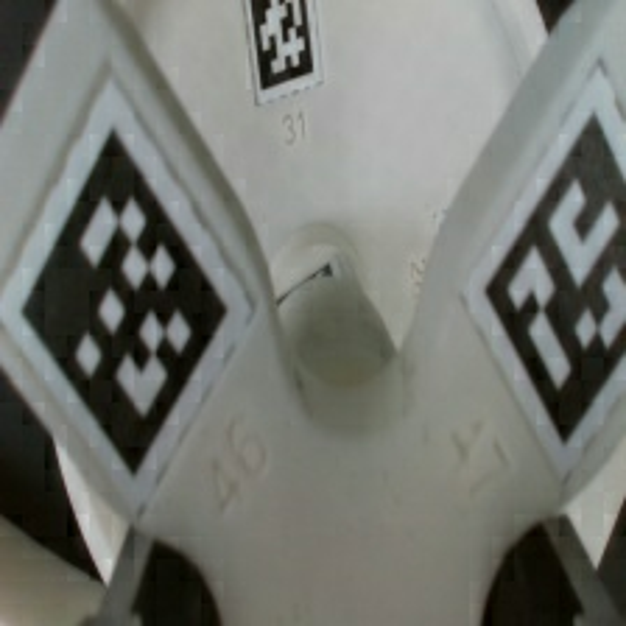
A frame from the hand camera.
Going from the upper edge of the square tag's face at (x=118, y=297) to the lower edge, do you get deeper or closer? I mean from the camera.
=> Deeper.
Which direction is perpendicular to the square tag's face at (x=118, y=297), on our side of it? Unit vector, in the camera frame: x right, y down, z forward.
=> (0.10, 0.37, -0.92)
